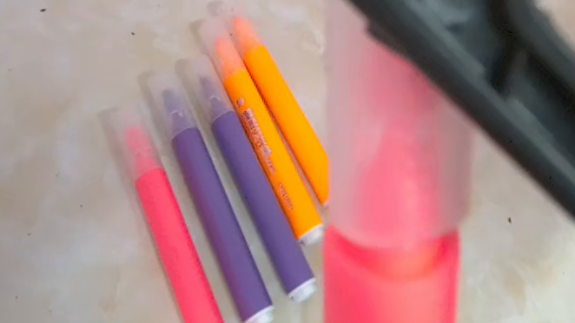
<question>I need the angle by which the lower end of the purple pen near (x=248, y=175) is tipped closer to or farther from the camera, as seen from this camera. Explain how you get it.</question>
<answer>Ends: lower (x=306, y=299); upper (x=192, y=56)
Axis, upper to lower (right, down, forward): x=0.46, y=0.84, z=-0.30
Result: 19° closer</answer>
